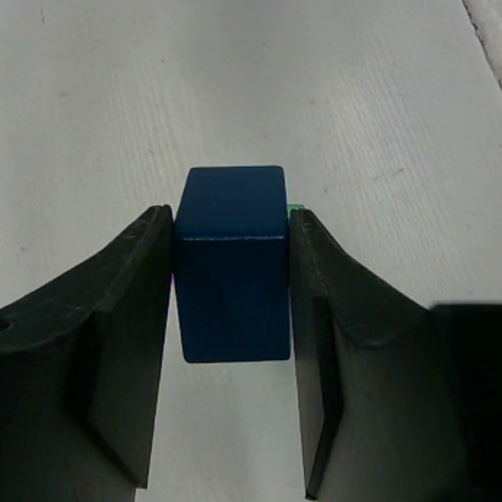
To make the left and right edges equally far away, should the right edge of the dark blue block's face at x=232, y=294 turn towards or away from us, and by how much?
Turn it 5° away from us.
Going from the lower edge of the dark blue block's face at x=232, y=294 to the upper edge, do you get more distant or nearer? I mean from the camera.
Nearer.
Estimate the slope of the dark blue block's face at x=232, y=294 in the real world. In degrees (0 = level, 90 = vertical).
43°.
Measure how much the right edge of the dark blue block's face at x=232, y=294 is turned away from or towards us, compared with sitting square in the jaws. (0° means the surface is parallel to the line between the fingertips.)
2° towards.
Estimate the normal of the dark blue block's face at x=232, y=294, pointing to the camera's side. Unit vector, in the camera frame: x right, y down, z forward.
x=-0.04, y=0.57, z=-0.82
